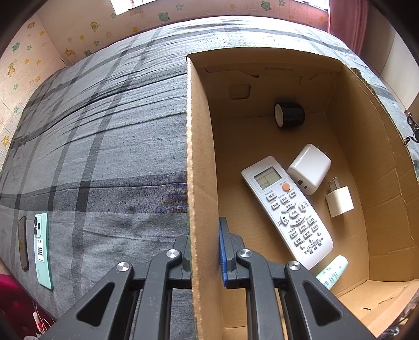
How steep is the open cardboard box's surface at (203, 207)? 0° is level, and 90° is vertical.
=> 74 degrees
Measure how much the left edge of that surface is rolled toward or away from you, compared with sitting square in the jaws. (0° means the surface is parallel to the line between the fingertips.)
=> 67 degrees toward
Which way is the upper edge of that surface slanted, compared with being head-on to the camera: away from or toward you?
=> Away
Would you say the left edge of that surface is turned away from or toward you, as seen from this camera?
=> Toward
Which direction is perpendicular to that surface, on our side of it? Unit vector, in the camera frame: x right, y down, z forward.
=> [0.93, -0.22, -0.29]
